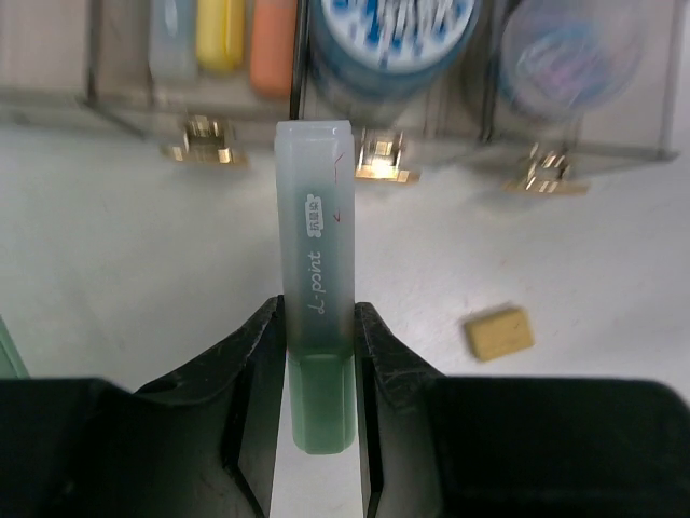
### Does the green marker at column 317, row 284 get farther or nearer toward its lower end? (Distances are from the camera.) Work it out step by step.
Ends: lower column 324, row 453; upper column 312, row 121
Axis, upper to lower (right, down, forward): x=0.02, y=0.96, z=0.28
Result: farther

